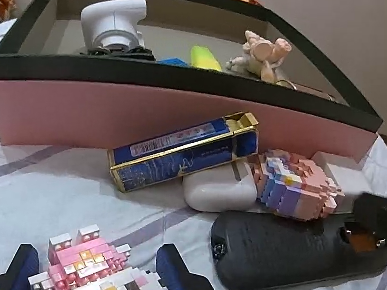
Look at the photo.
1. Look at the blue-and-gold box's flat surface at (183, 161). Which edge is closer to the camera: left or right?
The left edge
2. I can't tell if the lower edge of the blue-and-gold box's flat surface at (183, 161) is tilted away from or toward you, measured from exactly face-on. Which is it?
Away from me
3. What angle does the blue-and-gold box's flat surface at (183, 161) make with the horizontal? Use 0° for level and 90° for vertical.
81°
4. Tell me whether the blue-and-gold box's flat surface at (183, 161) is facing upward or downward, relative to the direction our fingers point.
Downward
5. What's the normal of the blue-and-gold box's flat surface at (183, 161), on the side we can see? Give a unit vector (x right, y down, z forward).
(0.29, 0.57, -0.77)
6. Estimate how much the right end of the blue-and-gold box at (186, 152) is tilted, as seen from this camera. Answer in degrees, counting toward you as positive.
-8
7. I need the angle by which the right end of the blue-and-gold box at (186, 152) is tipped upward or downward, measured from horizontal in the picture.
18° upward
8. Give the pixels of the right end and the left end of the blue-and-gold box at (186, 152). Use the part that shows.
(260, 128) and (111, 176)
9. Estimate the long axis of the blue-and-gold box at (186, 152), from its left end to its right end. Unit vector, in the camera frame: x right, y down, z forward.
(0.94, -0.30, 0.16)
